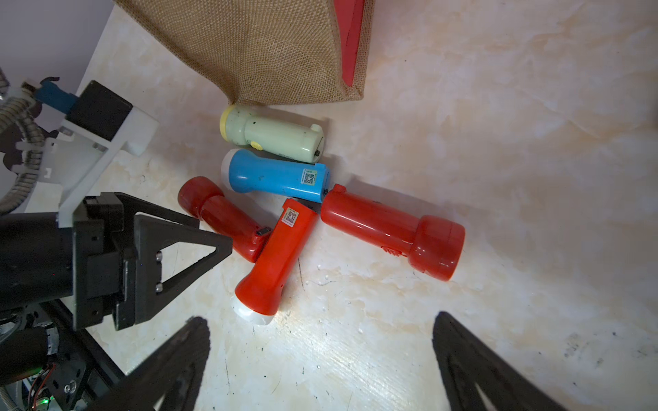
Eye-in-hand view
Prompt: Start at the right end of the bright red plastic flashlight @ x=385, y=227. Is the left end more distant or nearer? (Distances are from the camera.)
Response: more distant

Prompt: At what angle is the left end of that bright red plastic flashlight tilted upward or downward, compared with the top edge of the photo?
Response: 22 degrees up

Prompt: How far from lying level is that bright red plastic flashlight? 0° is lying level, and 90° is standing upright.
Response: 5 degrees

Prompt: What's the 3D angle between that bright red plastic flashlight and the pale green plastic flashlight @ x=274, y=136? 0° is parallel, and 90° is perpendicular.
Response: 11 degrees

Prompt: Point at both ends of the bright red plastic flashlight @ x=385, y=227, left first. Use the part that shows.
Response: x=322, y=202 and x=459, y=257

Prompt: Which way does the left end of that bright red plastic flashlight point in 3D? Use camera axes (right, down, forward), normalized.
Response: (-0.86, -0.32, 0.40)

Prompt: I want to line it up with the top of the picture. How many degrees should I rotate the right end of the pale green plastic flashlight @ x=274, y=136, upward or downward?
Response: turn it 18 degrees up

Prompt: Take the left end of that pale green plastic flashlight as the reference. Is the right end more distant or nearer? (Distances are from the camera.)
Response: nearer

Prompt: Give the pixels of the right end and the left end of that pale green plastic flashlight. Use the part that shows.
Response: x=322, y=151 and x=220, y=119

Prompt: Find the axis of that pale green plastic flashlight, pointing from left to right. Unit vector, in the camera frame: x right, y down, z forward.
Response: (0.92, 0.33, -0.23)

